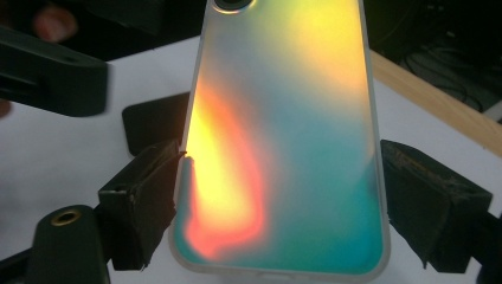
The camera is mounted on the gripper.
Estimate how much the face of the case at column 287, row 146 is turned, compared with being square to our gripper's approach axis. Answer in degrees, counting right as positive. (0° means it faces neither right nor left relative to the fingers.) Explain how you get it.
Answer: Normal (right, down, forward): (-0.06, -0.32, -0.95)
Fingers: (-0.01, -0.30, 0.95)
Result: -5
